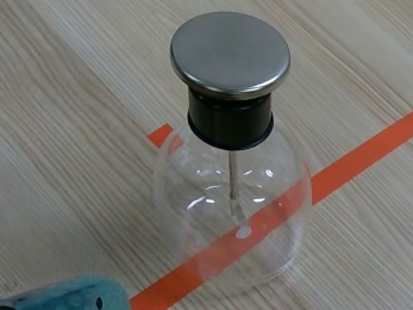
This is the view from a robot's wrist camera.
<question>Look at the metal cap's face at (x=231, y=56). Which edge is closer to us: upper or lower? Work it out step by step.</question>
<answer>Normal (right, down, forward): x=-0.09, y=-0.63, z=-0.77
Result: The lower edge.</answer>
